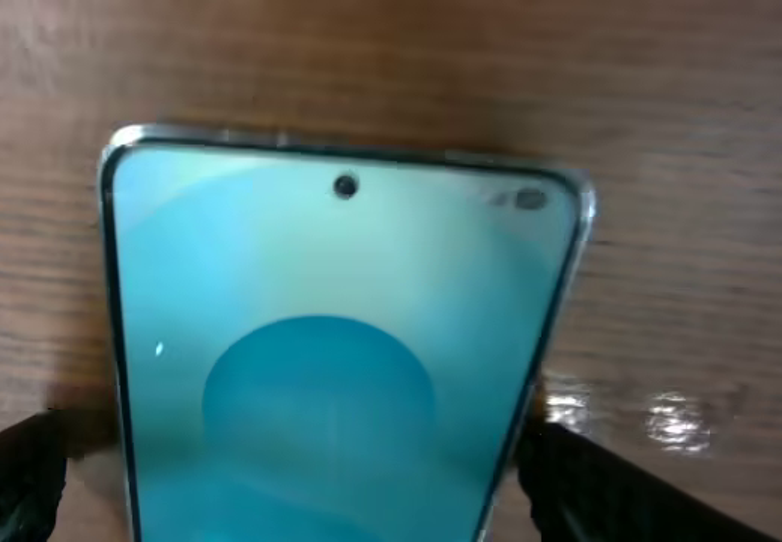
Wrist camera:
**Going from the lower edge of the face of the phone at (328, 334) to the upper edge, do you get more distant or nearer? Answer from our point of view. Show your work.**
Normal (right, down, forward): (0.15, 0.38, -0.91)
Result: Nearer

